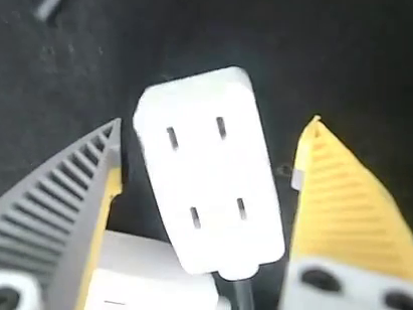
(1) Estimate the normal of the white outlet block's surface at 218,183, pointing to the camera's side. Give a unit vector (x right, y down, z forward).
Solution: x=0.01, y=0.43, z=-0.90
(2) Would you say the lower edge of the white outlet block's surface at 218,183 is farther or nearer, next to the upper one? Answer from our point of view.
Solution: farther
